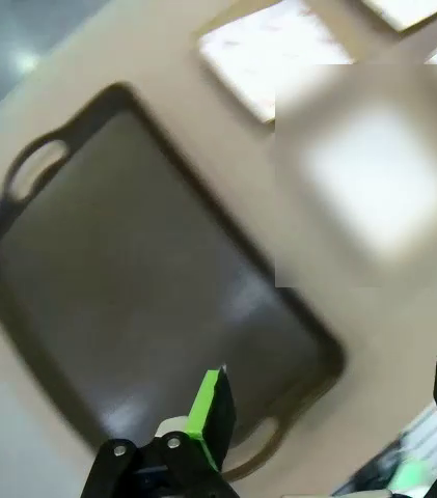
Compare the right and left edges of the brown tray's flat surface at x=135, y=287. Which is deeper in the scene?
Left
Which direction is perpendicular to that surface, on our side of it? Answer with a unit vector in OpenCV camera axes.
[-0.18, -0.07, -0.98]
